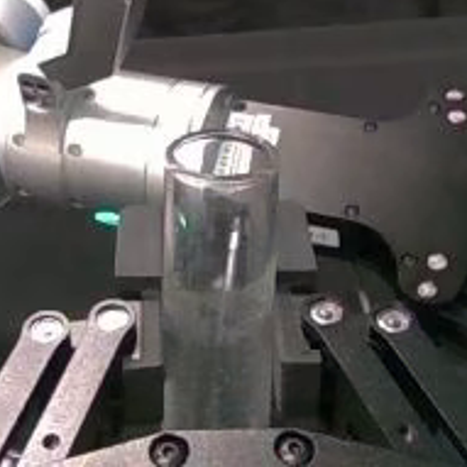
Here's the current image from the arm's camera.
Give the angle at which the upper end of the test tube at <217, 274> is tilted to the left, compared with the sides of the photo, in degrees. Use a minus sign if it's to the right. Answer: 1
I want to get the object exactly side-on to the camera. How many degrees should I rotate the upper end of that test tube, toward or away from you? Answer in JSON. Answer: {"turn": "away", "degrees": 21}
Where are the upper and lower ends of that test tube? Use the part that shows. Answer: <215, 133> and <220, 430>
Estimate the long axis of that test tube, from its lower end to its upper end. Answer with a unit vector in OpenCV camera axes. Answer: (0.00, -0.95, -0.31)
